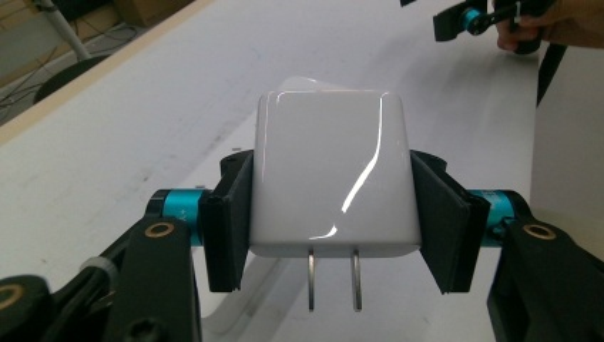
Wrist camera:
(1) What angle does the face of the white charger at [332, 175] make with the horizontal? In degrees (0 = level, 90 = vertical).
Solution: 20 deg
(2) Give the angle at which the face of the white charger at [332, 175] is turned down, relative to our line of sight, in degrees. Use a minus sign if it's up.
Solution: -22
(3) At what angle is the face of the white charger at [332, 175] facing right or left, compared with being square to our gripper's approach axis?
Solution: Left by 2 deg
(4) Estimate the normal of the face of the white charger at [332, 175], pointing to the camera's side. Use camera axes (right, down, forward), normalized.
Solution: (-0.02, -0.38, -0.92)
